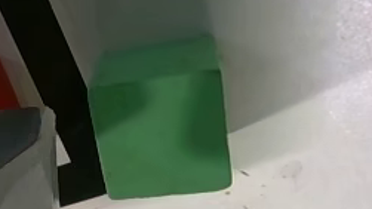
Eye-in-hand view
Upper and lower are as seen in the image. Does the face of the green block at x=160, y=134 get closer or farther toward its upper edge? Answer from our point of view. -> Closer.
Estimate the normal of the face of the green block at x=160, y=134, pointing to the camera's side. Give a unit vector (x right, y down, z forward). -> x=-0.06, y=0.35, z=-0.93
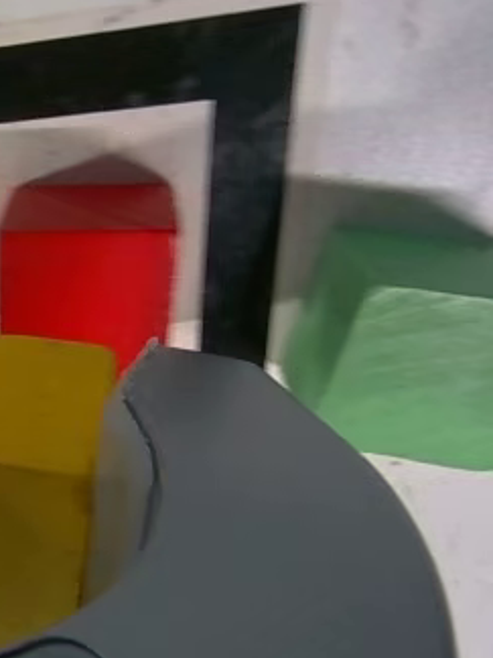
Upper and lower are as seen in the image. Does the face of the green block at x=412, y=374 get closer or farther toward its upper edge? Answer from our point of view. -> Closer.
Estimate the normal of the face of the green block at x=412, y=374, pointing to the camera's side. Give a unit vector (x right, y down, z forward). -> x=0.01, y=0.41, z=-0.91
